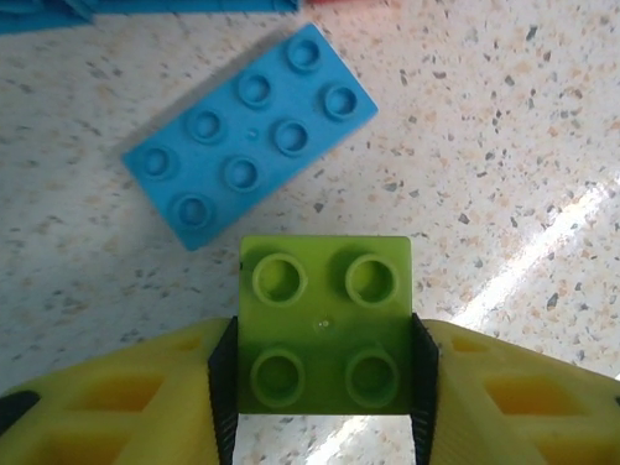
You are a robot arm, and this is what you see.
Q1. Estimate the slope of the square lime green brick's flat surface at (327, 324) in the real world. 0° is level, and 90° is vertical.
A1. 7 degrees

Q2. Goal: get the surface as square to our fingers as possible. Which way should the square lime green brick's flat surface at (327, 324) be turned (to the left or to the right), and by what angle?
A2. Turn it left by 1 degree

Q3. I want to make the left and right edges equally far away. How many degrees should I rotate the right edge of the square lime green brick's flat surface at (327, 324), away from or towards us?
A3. 0 degrees

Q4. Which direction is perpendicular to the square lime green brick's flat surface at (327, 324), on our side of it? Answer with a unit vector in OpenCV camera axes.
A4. x=-0.03, y=-0.04, z=-1.00

